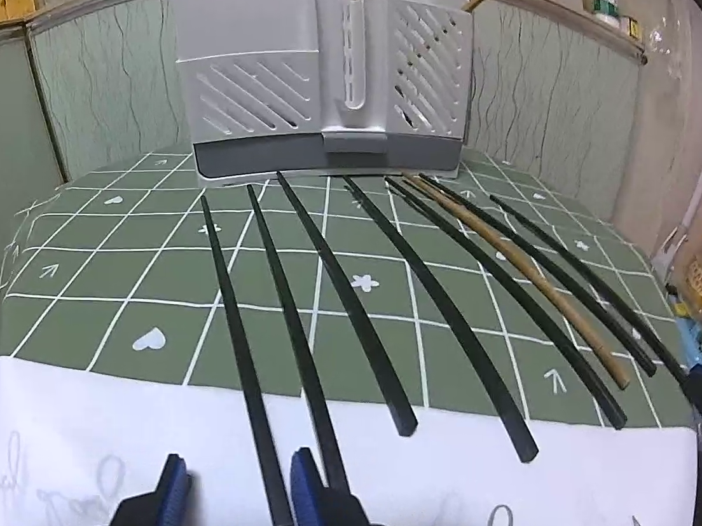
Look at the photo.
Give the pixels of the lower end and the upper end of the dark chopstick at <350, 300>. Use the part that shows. <411, 434> and <277, 172>
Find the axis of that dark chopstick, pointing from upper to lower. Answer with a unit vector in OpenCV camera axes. [0.33, 0.55, -0.77]
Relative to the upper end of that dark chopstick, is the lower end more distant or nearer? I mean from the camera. nearer
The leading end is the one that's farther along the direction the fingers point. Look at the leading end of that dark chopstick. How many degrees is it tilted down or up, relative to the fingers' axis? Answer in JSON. {"direction": "up", "degrees": 34}
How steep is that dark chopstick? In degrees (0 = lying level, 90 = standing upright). 1°
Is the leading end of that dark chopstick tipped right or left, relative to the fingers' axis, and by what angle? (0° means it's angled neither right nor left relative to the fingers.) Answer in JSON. {"direction": "left", "degrees": 8}
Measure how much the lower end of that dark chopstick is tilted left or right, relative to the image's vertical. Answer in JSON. {"direction": "right", "degrees": 27}
